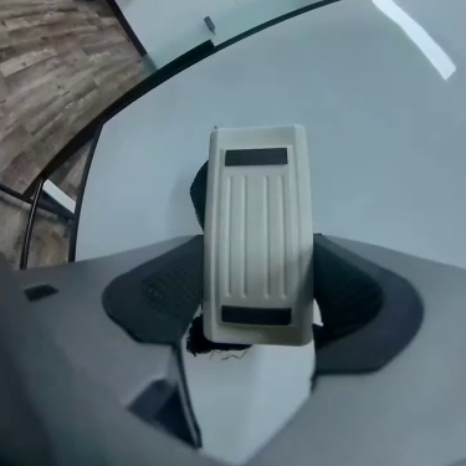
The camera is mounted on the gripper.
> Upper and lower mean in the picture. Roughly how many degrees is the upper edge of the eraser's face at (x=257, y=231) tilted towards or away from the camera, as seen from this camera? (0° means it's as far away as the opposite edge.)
towards by 3 degrees
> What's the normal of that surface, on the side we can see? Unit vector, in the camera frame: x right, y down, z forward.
x=-0.20, y=0.05, z=-0.98
